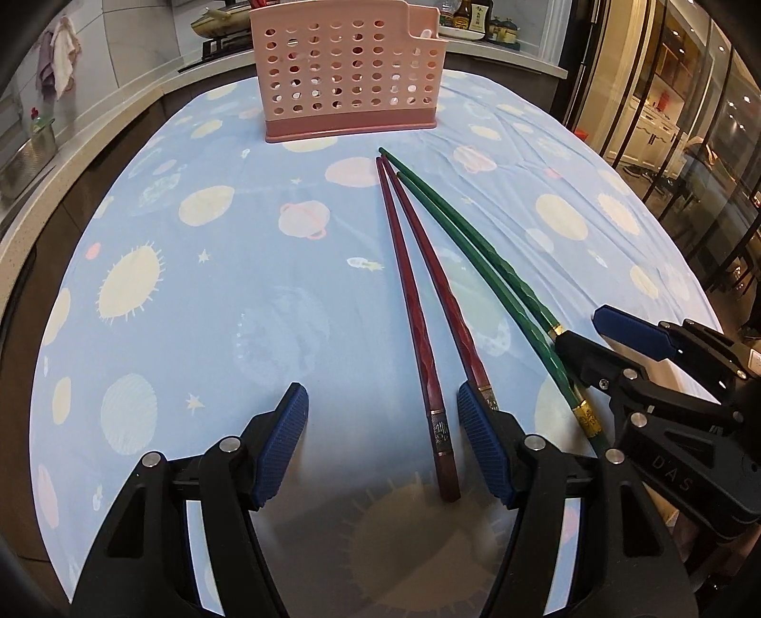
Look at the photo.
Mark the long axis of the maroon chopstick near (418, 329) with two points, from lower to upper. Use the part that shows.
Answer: (451, 502) and (377, 157)
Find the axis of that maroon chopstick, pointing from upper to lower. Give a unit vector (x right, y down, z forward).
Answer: (0.13, 0.84, -0.52)
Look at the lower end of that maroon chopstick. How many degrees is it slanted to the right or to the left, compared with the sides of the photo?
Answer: 12 degrees to the right.
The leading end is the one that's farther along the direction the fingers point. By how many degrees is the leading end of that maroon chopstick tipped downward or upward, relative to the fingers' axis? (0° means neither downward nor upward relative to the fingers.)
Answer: 43 degrees upward.
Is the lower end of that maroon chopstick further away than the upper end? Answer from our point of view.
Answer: No.
